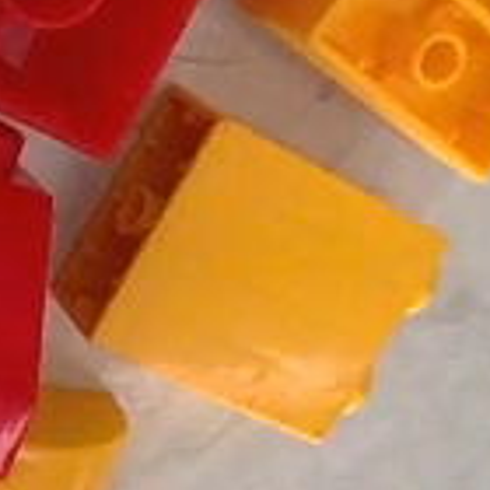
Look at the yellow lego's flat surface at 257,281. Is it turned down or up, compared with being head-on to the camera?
down
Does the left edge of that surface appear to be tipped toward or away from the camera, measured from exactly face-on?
toward
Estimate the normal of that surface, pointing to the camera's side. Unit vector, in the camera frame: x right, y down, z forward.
[0.43, 0.36, -0.83]
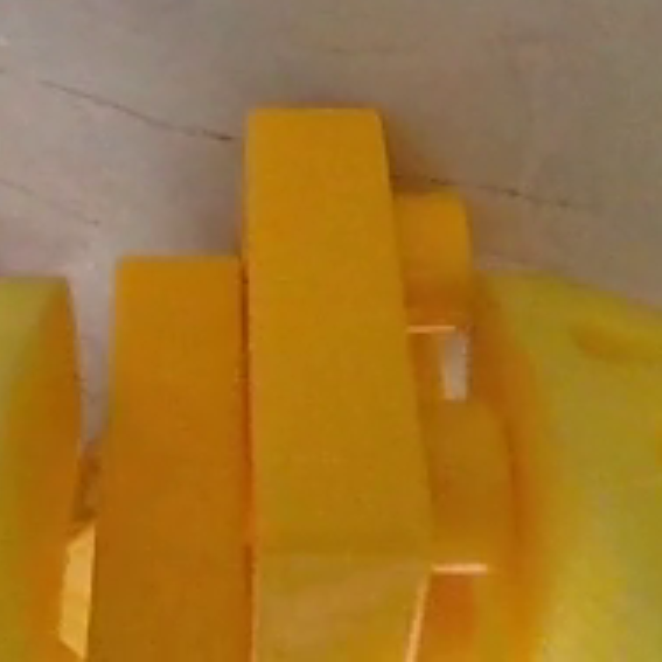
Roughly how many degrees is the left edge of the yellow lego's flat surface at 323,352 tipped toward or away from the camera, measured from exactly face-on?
away by 2°
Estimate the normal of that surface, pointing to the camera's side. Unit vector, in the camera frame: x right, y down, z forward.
[-0.03, -0.56, -0.83]
